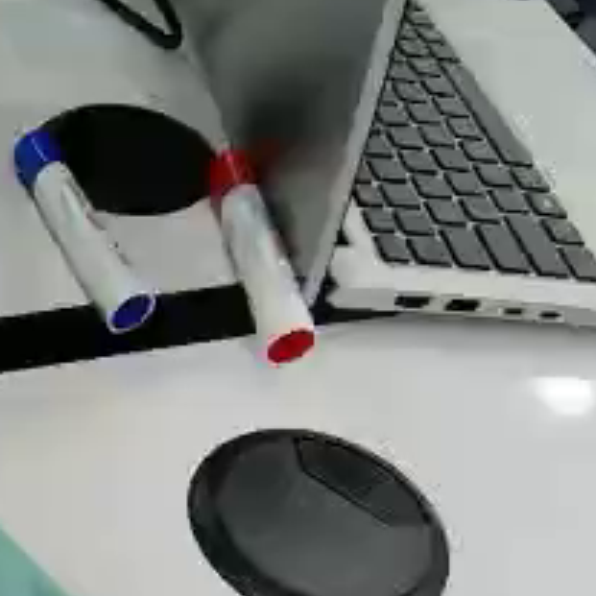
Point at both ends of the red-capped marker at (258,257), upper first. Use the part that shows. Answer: (217,154) and (296,356)
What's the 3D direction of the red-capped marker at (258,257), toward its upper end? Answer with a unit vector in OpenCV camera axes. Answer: x=-0.31, y=-0.65, z=0.69
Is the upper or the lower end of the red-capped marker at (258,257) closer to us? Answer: Lower
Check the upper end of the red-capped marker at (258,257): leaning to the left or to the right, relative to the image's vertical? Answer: Left
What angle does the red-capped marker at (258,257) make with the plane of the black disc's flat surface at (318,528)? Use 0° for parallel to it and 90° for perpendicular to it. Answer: 0°
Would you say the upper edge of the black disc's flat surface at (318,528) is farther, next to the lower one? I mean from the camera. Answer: Yes
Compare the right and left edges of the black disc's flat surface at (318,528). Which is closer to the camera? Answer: Left
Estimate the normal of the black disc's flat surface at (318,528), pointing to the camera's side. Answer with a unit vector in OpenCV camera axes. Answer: x=0.40, y=-0.75, z=-0.53
